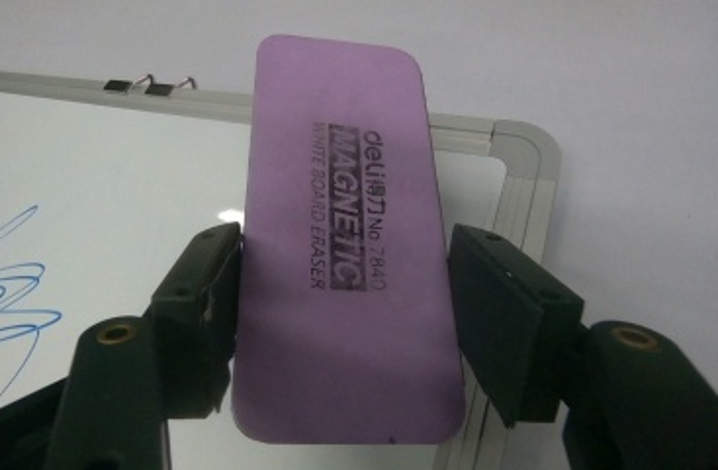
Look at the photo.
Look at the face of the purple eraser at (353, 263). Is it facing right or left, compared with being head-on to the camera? right
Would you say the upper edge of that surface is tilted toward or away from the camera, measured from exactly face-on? away
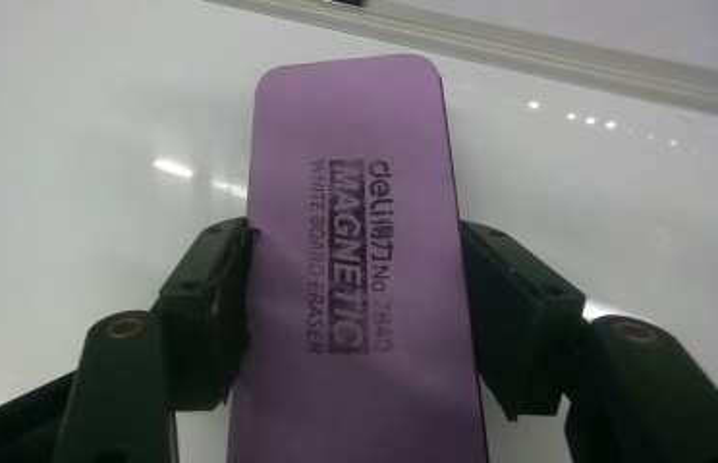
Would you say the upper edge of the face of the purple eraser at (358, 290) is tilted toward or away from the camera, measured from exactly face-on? away
